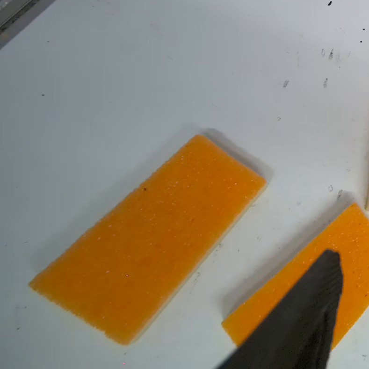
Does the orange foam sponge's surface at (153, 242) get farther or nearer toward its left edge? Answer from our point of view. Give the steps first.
Normal (right, down, forward): [-0.14, -0.25, -0.96]
Result: Farther
